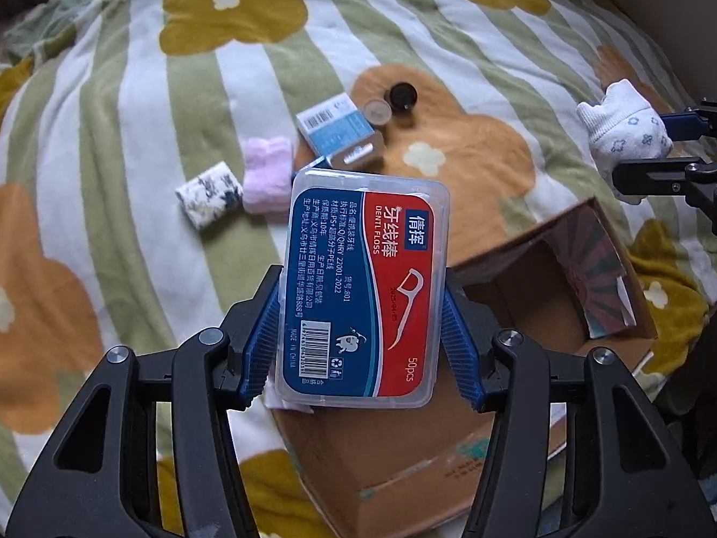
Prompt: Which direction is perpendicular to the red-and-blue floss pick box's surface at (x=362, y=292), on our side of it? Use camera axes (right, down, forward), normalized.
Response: [0.06, 0.04, -1.00]

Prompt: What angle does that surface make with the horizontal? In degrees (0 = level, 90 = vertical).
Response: 14°.

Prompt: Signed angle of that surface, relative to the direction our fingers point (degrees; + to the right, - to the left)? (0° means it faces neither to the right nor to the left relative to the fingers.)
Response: 3

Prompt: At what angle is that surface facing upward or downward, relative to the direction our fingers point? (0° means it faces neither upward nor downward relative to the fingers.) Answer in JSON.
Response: {"direction": "up", "degrees": 26}

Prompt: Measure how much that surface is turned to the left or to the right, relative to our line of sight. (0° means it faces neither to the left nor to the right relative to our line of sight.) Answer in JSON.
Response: {"direction": "right", "degrees": 4}

